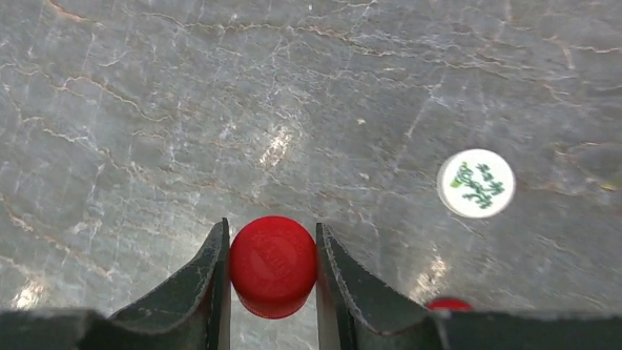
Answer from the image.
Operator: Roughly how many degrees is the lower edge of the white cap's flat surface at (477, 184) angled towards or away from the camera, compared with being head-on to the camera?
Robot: 1° towards the camera
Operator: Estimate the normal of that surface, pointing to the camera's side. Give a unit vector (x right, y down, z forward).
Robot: [-0.19, -0.05, -0.98]
